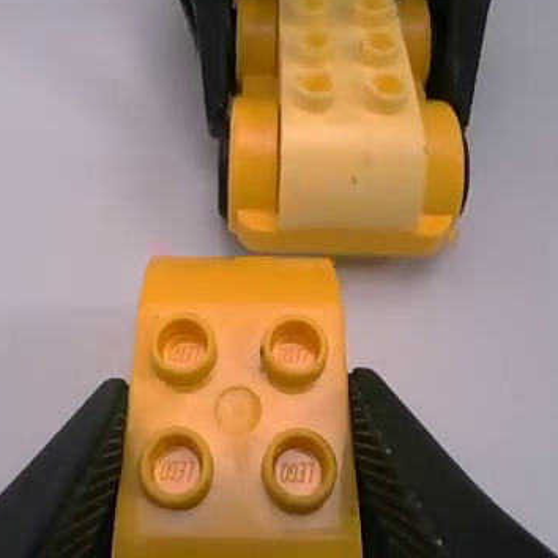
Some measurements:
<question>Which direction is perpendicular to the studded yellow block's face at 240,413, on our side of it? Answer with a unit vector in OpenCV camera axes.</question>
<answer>(0.07, -0.44, -0.89)</answer>
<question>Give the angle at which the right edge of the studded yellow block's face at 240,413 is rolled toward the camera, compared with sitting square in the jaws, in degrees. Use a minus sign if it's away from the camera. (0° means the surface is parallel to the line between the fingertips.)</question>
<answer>-1</answer>
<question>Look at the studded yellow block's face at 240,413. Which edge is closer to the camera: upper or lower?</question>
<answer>lower</answer>
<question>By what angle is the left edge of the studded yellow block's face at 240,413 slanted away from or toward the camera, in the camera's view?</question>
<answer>toward by 1 degree</answer>
